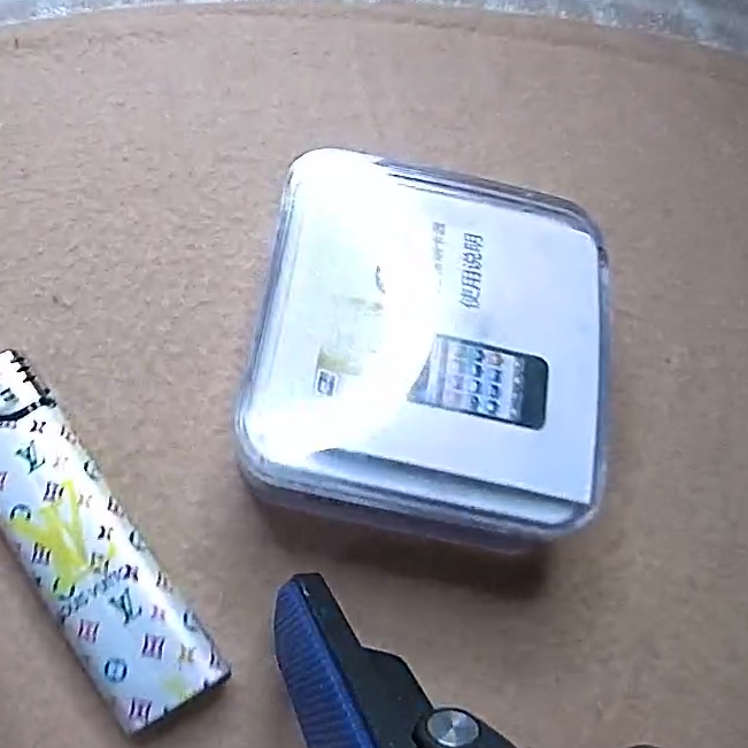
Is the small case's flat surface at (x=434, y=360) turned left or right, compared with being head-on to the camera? right
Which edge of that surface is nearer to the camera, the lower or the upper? lower
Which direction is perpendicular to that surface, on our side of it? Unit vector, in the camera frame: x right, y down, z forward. x=0.13, y=-0.35, z=-0.93
